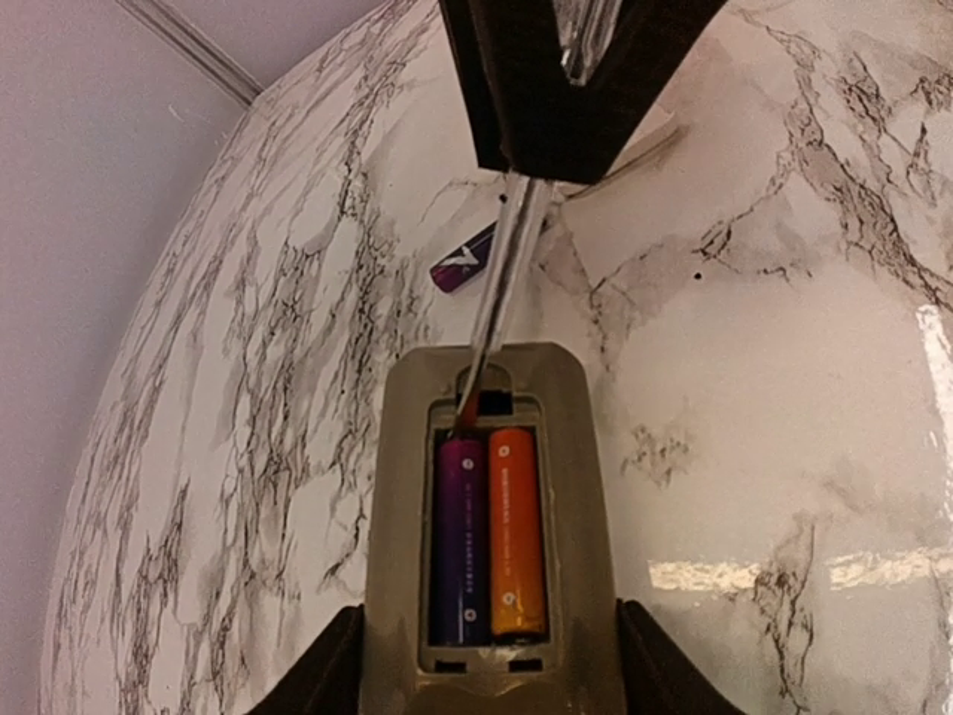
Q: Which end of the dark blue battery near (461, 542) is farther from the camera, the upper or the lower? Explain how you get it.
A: Ends: upper (463, 438); lower (459, 645)
Axis, lower to upper (right, down, forward): [0.01, -0.79, 0.61]
Result: the upper end
